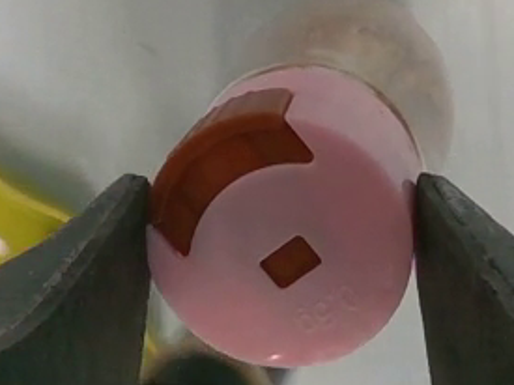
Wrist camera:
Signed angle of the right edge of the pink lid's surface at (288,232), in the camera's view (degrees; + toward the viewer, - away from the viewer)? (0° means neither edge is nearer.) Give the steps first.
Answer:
Normal (right, down, forward): (-0.14, 0.34, -0.93)
Result: 6
